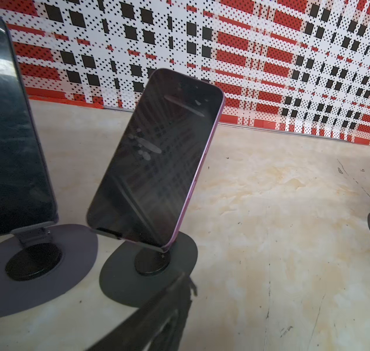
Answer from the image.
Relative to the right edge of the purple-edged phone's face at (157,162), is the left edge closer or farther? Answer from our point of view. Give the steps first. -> Normal (right, down, forward): (-0.31, -0.16, -0.93)
Result: Farther
